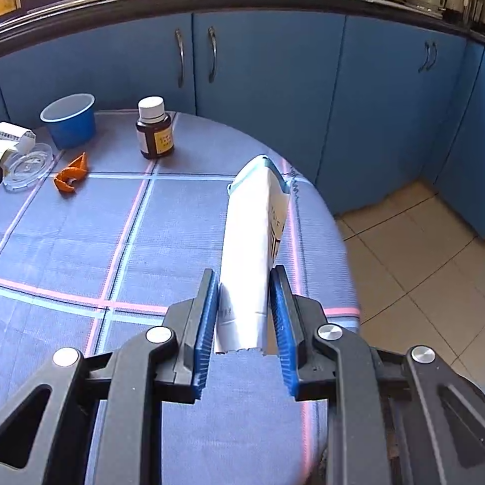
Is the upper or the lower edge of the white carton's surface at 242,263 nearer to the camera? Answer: lower
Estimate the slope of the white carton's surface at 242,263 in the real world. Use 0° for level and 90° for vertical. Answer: 30°
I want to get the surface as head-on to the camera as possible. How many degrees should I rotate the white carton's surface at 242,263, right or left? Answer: turn it 32° right
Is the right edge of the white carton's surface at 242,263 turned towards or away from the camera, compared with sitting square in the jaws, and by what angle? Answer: 29° towards
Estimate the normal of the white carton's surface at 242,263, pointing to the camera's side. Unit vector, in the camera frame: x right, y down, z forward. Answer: (-0.48, -0.50, -0.72)
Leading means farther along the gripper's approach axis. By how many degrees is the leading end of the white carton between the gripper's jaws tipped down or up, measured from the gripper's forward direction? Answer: 36° up
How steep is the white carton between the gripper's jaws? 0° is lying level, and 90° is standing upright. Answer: 8°
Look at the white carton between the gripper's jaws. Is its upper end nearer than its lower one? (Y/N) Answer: N
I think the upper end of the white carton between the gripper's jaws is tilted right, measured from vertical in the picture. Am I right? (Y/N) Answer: Y
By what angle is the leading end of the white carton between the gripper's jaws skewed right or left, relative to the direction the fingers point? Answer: 10° right
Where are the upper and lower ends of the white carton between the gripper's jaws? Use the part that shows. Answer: 265,155 and 234,356
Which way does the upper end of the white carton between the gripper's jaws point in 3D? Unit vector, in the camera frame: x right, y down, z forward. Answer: (0.15, -0.85, 0.51)
